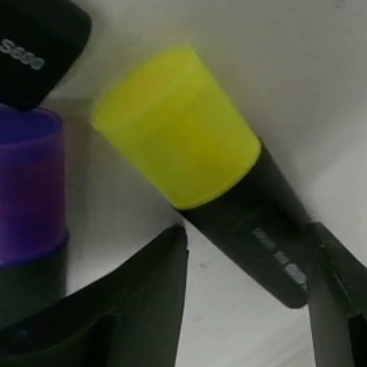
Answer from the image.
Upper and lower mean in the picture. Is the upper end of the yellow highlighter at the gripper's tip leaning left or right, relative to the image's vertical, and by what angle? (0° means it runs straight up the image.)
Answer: 39° left
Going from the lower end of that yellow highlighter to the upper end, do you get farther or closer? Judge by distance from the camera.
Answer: closer
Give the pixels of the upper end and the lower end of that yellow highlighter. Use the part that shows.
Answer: (132, 69) and (314, 294)
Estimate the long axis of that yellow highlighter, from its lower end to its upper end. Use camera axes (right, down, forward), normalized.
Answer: (-0.52, -0.58, -0.62)
